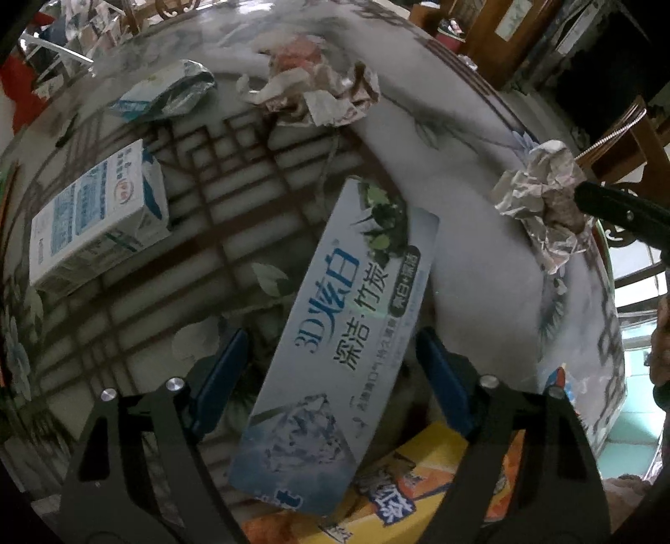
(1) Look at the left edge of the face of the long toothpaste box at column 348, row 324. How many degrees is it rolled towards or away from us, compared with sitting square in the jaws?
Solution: 7° towards.
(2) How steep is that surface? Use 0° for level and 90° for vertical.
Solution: 0°.
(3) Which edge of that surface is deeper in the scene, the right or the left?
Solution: Right.
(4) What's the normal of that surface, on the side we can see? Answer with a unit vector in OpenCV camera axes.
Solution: x=0.14, y=-0.22, z=-0.97
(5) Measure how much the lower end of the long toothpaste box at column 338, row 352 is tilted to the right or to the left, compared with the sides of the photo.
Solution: 20° left.
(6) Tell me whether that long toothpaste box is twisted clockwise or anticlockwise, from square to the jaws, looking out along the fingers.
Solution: Clockwise.
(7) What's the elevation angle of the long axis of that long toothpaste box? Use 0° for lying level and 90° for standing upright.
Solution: 1°.
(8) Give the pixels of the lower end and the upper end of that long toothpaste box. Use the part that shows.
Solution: column 276, row 505 and column 392, row 189
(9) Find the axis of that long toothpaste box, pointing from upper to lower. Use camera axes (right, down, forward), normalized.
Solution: x=-0.34, y=0.90, z=-0.27
